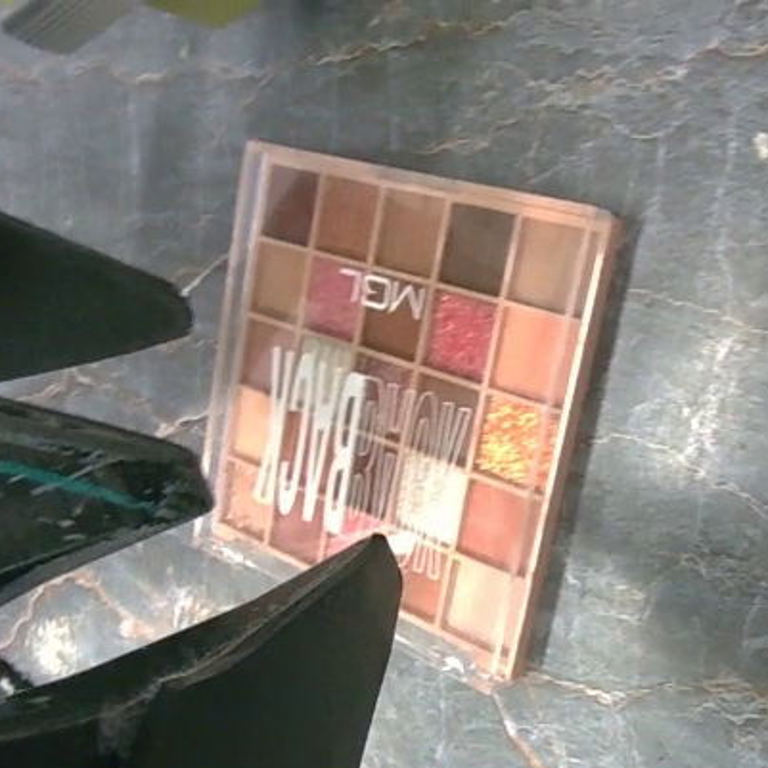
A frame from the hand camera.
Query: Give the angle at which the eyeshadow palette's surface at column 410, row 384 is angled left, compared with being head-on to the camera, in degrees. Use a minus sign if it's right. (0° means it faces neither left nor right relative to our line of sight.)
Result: 42
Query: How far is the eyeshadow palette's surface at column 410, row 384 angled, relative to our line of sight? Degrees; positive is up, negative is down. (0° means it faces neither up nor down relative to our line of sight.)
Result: 0
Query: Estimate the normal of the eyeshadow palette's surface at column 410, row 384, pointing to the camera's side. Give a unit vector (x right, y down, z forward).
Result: x=-0.70, y=0.00, z=-0.72
